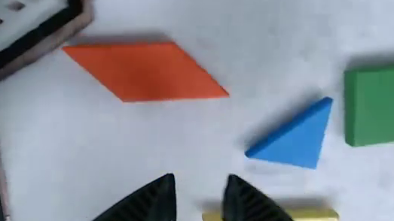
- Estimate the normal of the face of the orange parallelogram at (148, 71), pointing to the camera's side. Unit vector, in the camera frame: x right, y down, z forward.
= x=0.09, y=0.27, z=-0.96
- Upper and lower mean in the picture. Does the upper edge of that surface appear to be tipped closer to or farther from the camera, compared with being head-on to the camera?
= closer
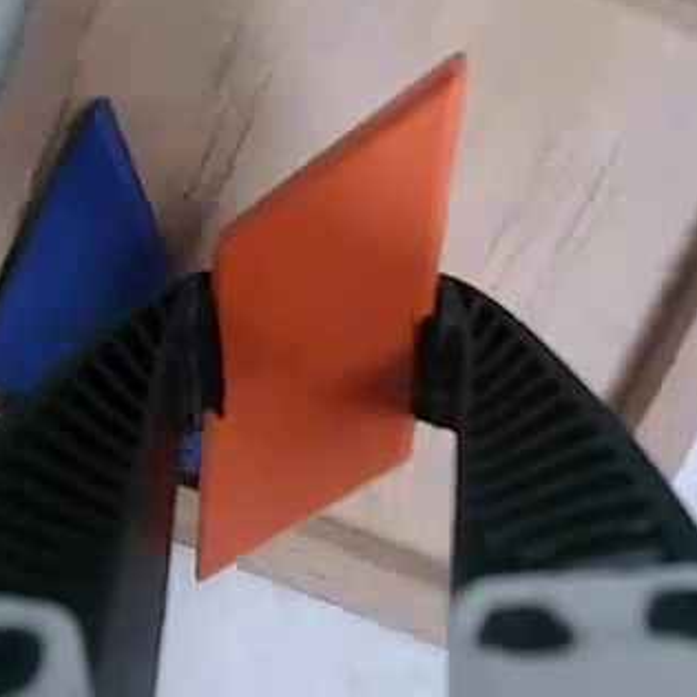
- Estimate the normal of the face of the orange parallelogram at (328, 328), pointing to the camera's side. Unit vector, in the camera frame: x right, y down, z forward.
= x=0.01, y=0.58, z=-0.81
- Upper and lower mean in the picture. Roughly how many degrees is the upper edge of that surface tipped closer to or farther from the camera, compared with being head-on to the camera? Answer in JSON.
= {"direction": "closer", "degrees": 35}
